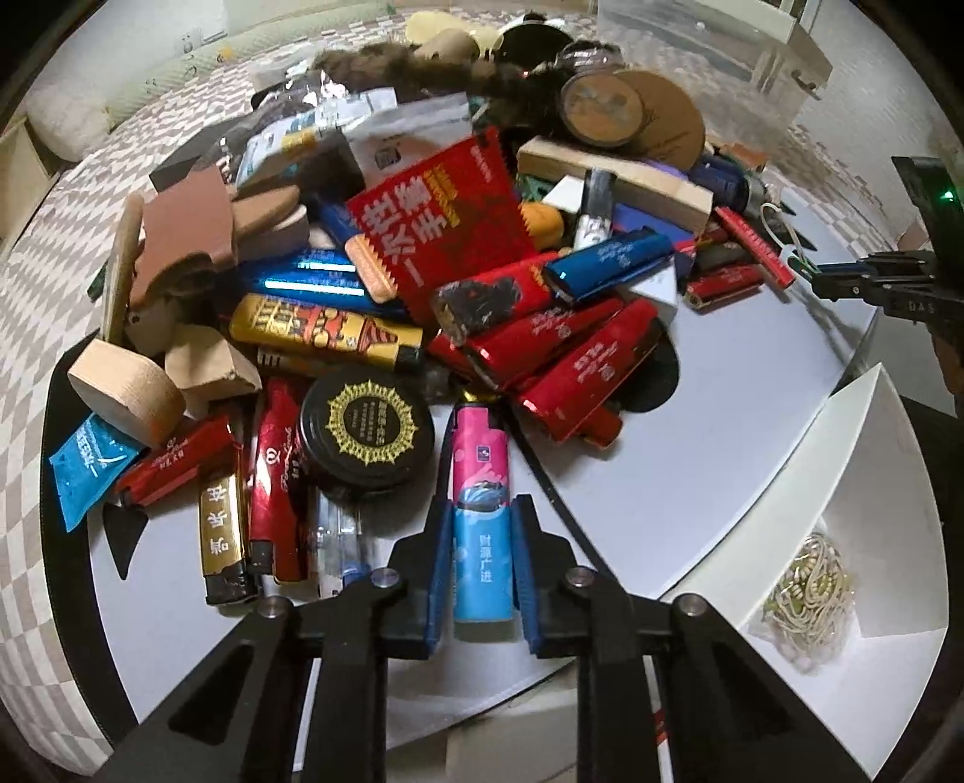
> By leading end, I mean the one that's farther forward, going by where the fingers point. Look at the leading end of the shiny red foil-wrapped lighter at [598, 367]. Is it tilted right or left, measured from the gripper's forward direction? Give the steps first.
Ends: right [657, 310]; left [537, 422]
Axis, left to right (right, down, forward): [0.74, -0.58, 0.34]
Fingers: [-0.02, -0.21, 0.98]
Result: Right.
